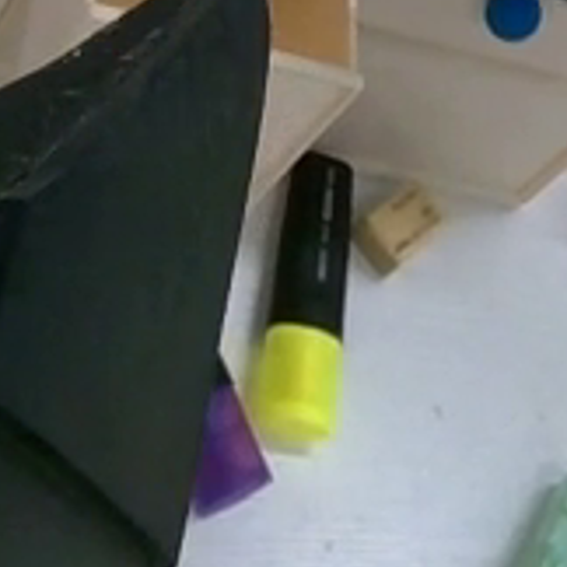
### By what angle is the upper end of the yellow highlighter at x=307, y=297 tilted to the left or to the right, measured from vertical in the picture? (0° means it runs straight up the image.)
7° to the right

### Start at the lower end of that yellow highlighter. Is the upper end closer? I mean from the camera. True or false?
false

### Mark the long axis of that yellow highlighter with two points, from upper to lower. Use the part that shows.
x=325, y=153 and x=287, y=450

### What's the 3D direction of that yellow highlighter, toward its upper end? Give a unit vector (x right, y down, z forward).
[0.11, -0.87, 0.48]

